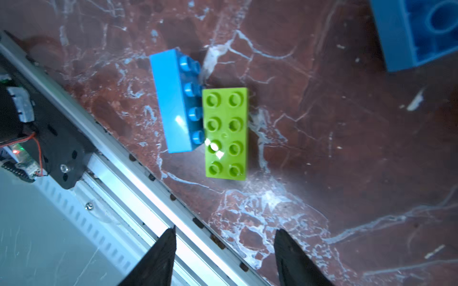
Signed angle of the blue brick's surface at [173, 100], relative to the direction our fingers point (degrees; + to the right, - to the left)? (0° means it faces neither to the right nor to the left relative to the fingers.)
-14
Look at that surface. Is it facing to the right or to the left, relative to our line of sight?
Left
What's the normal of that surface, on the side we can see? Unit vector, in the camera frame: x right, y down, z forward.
[-0.19, 0.25, -0.95]
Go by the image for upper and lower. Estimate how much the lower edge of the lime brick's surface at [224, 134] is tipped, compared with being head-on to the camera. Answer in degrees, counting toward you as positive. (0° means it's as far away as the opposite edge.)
-11
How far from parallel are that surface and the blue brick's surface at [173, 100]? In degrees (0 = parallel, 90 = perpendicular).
2°
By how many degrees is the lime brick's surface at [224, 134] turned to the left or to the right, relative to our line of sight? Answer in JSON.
{"direction": "left", "degrees": 12}
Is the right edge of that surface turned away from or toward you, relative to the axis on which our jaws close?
Toward
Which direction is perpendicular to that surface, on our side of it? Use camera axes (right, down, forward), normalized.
[-0.18, 0.23, -0.96]
